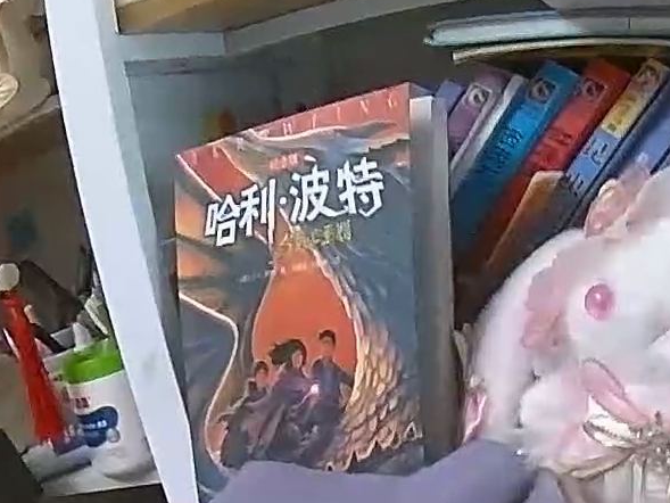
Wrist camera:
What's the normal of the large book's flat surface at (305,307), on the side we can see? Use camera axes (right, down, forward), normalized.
(-0.61, -0.05, -0.79)
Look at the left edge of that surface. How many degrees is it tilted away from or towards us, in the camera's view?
Away by 40 degrees
